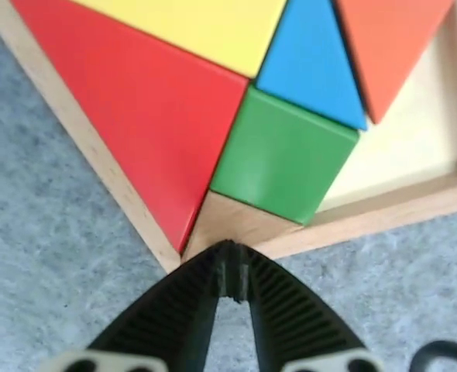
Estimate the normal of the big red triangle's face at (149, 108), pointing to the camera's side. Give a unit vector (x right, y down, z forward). x=-0.15, y=0.51, z=-0.85
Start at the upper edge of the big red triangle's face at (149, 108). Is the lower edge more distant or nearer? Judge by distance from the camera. More distant.
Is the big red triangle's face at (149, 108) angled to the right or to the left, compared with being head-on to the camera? To the left.
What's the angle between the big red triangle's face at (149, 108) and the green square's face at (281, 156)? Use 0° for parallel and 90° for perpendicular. 1 degree.
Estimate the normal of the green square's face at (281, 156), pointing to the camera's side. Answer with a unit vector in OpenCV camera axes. x=-0.14, y=0.50, z=-0.86
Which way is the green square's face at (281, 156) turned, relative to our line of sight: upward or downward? Downward.
